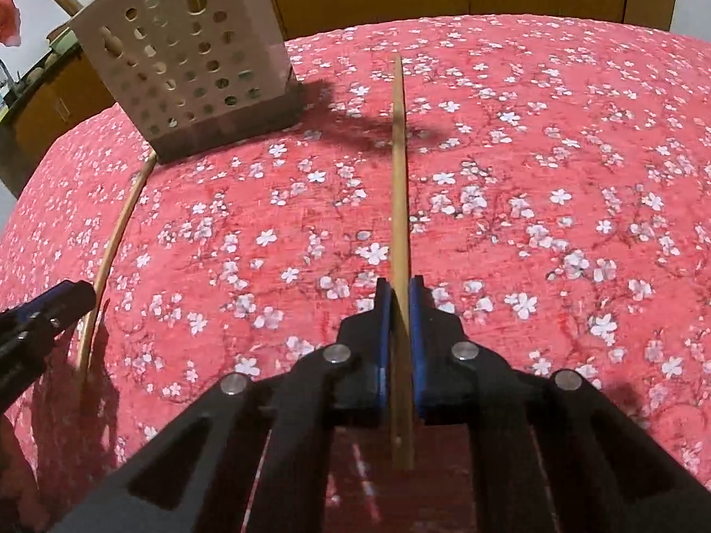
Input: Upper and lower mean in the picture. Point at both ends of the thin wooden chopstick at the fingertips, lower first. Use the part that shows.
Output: (403, 470) and (397, 54)
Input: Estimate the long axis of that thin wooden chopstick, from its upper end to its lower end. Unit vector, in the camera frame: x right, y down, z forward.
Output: [-0.06, 0.88, -0.48]
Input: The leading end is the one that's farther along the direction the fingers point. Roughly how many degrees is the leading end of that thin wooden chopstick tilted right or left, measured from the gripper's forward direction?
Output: 1 deg left
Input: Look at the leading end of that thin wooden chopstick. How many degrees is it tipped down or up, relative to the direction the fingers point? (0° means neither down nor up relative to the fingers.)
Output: 36 deg up
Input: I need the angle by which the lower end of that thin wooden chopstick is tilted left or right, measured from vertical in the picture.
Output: 1 deg right
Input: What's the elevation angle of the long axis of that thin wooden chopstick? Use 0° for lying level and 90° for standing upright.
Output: 1 deg
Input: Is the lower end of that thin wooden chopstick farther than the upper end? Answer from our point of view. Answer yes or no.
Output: No
